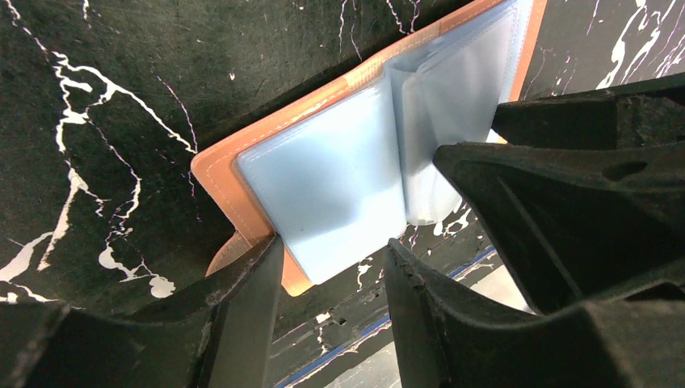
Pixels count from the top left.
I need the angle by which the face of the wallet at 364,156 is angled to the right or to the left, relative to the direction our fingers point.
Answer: To the right by 29 degrees.
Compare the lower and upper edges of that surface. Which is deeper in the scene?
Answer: The lower edge.
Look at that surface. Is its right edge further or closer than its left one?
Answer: Further.
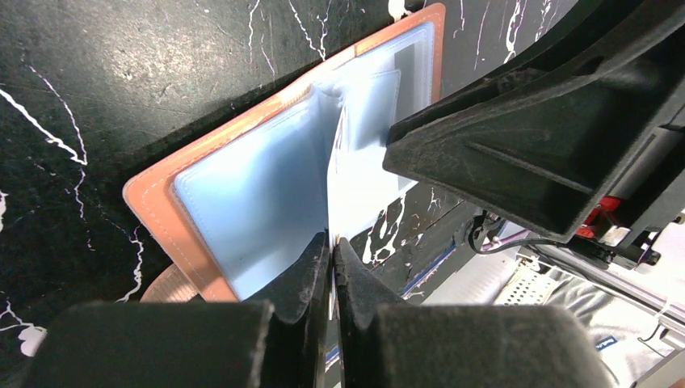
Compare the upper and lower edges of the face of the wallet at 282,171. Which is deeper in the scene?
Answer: The lower edge.
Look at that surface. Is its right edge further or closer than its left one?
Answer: Further.
